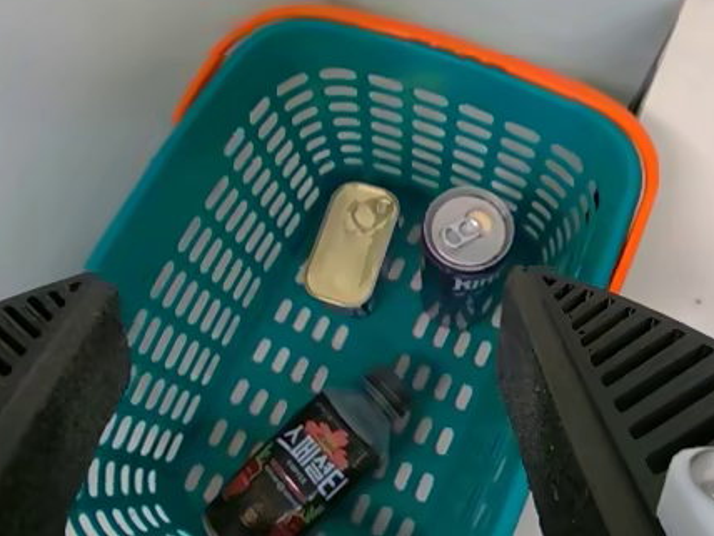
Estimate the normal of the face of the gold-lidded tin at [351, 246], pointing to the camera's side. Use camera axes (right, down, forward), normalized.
x=-0.09, y=-0.32, z=-0.94
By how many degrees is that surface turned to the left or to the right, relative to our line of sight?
left by 6 degrees
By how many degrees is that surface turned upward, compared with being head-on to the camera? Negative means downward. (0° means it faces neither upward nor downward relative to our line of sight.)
21
